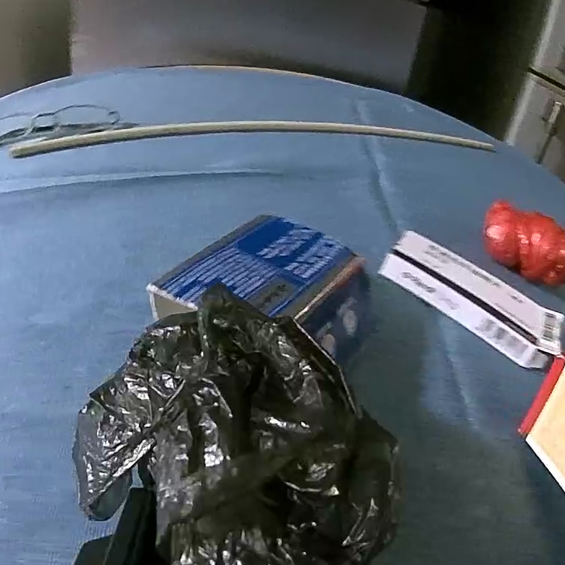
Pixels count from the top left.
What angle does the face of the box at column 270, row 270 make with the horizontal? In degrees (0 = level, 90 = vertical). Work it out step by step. Normal (right, down, forward): x=0.15, y=-0.79, z=-0.60
Up: x=0.18, y=-0.76, z=-0.62
Result: 3 degrees
